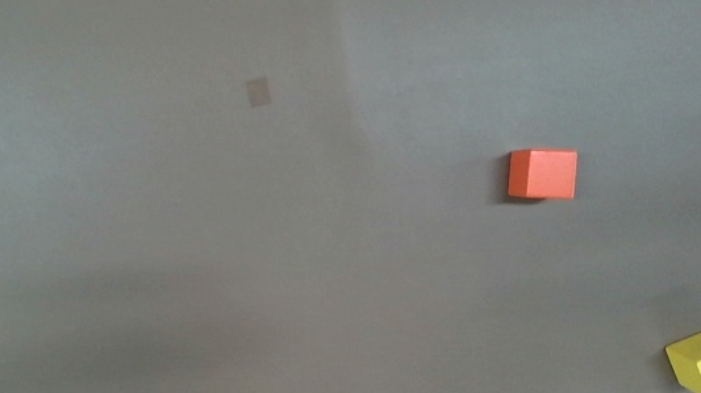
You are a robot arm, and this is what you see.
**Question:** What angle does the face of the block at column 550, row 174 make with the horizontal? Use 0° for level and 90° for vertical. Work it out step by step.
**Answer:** Normal (right, down, forward): (0.14, 0.00, -0.99)
Up: (0.10, 0.05, -0.99)
Result: 4°

